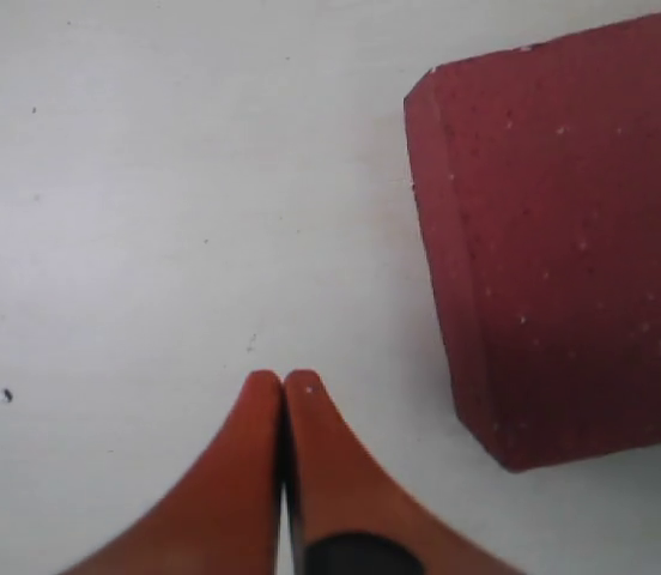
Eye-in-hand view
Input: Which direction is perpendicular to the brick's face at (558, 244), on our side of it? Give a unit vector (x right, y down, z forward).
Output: (0.04, 0.09, -1.00)
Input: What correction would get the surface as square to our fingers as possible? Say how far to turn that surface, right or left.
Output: turn it right by 3°
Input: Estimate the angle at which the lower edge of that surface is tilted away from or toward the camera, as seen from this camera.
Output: away from the camera by 1°
